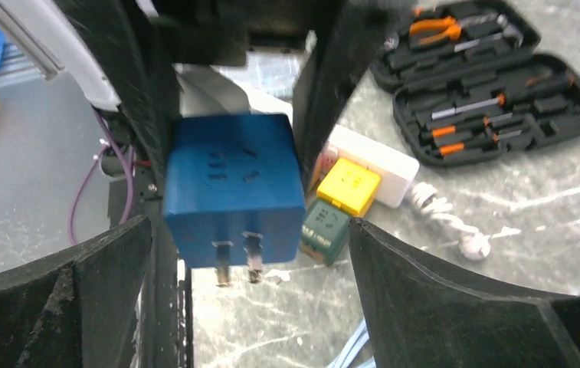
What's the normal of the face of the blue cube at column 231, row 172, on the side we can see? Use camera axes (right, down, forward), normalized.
[0.08, -0.59, -0.80]

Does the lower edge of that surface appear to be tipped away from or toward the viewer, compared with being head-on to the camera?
toward the viewer

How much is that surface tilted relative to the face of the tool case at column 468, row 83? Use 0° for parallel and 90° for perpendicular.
13°

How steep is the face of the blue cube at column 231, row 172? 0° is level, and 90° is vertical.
13°

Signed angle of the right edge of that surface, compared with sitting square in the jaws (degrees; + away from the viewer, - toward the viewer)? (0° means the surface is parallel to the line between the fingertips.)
1

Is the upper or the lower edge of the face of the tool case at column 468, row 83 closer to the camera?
the lower edge

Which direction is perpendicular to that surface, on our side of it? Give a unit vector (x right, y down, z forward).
[-0.10, -0.46, -0.88]

